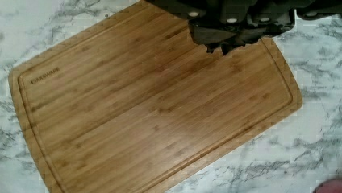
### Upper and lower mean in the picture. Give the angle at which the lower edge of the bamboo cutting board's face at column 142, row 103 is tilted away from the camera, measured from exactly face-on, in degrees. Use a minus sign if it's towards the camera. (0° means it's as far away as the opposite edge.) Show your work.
Normal (right, down, forward): (-0.02, -0.19, -0.98)
Result: -9

